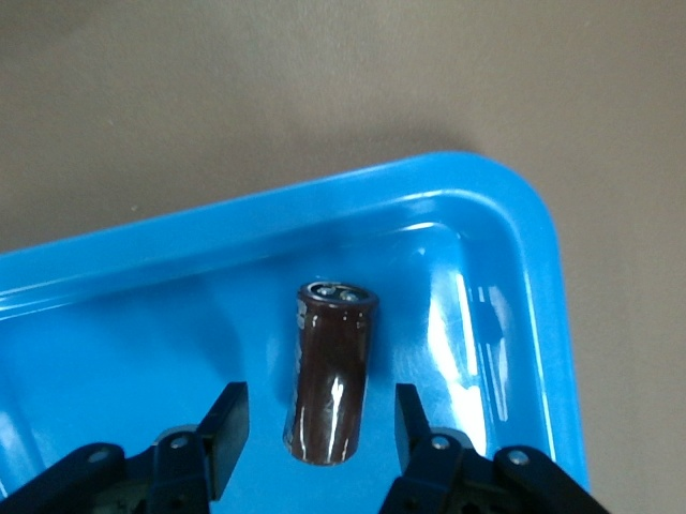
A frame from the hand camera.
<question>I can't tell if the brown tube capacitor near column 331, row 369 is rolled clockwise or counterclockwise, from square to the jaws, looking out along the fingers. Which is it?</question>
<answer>Clockwise</answer>
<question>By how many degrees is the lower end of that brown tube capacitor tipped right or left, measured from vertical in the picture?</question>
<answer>7° left</answer>
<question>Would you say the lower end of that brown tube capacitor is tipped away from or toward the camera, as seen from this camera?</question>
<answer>Away</answer>
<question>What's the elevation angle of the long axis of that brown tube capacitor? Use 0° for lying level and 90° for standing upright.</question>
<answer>2°</answer>
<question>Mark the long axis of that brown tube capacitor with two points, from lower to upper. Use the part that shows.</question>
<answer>column 319, row 465 and column 341, row 282</answer>
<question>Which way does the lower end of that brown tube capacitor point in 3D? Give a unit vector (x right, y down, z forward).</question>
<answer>[-0.12, 0.98, 0.14]</answer>
